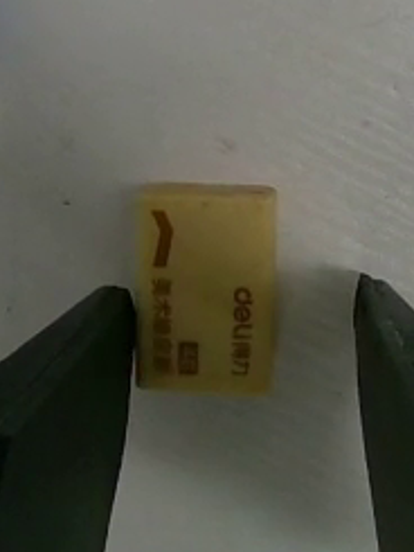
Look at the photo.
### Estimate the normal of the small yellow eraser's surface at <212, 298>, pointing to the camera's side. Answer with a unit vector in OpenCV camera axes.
(-0.14, 0.24, -0.96)

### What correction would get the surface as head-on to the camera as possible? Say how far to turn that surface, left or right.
turn it 8° right

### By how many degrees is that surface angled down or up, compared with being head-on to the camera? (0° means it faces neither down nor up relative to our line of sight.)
15° down

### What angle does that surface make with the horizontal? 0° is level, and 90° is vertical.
2°

